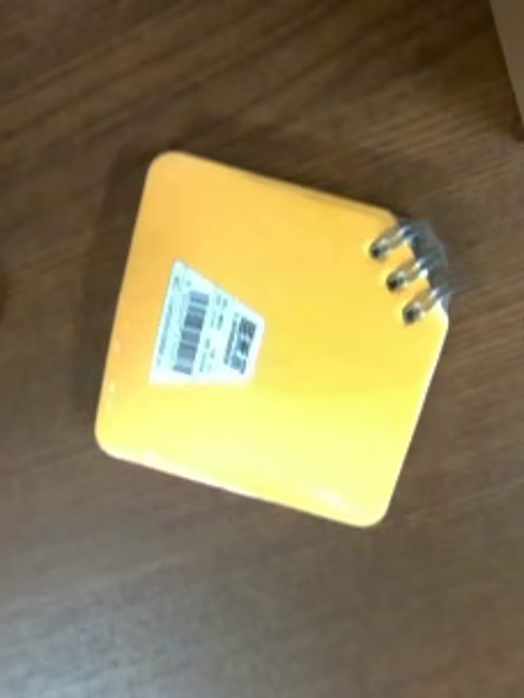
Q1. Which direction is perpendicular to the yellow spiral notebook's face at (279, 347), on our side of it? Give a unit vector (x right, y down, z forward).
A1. (-0.14, 0.18, -0.97)

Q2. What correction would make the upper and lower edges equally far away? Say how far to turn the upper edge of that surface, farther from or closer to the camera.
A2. Turn it farther from the camera by 10 deg.

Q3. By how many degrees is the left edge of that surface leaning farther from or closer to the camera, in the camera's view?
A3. Farther from the camera by 7 deg.

